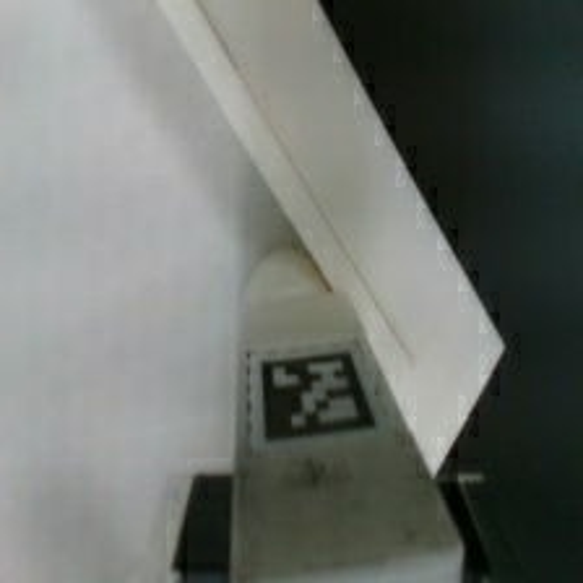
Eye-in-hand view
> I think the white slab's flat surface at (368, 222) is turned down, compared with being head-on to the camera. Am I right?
yep
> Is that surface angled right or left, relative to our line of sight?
right
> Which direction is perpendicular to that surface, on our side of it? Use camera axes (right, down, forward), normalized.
(0.11, 0.25, -0.96)
